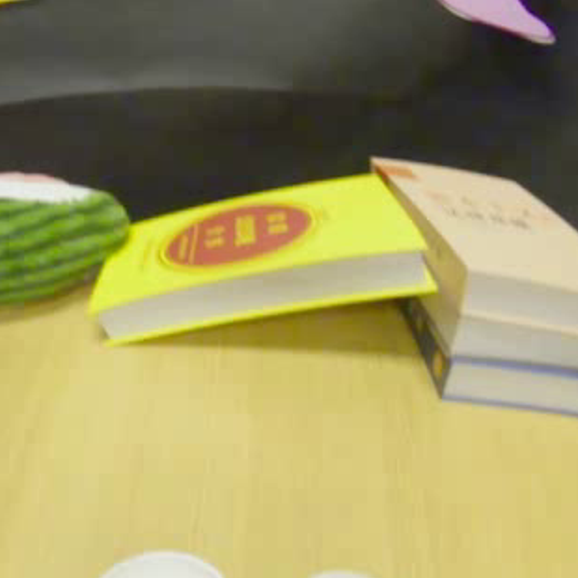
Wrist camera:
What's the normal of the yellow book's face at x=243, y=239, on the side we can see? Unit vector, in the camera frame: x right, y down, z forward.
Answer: x=-0.26, y=-0.82, z=-0.51
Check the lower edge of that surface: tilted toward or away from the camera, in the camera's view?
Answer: toward
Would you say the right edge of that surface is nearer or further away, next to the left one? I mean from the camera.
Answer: nearer
